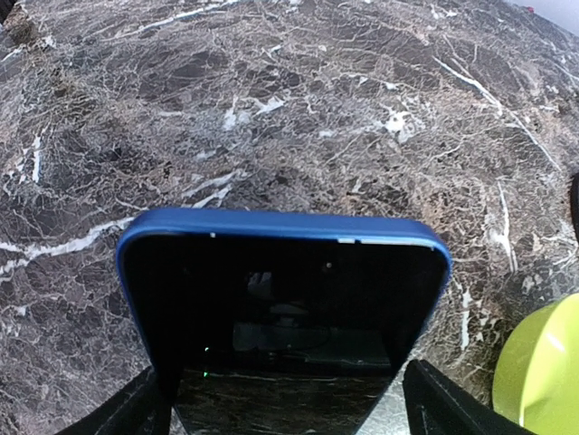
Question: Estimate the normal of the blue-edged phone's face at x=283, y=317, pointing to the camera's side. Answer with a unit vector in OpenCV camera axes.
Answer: [0.01, 0.48, -0.88]

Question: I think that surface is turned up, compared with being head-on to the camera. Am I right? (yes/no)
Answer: no

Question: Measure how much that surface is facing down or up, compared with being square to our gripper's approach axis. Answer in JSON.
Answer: {"direction": "down", "degrees": 5}

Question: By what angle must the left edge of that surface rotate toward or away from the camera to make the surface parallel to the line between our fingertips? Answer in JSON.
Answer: {"turn": "toward", "degrees": 1}

